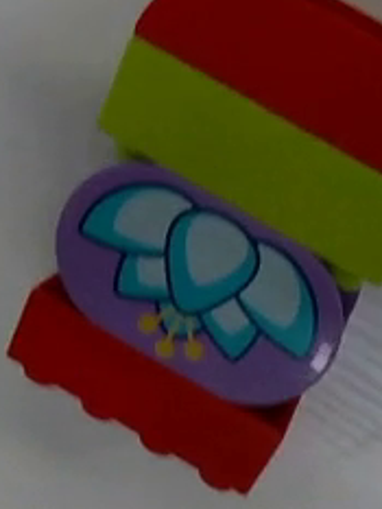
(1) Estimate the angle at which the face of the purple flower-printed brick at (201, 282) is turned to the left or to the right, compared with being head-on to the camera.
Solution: left by 16°
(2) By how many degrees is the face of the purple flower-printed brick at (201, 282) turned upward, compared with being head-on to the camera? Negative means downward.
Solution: -19
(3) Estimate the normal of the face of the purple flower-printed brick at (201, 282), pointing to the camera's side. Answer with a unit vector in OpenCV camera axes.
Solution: (-0.27, 0.29, -0.92)
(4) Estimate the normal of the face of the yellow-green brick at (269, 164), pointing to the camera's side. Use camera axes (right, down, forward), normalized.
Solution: (-0.27, 0.26, -0.93)
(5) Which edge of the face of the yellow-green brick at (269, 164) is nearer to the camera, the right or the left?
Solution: right
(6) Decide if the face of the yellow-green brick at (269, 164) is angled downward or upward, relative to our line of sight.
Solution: down
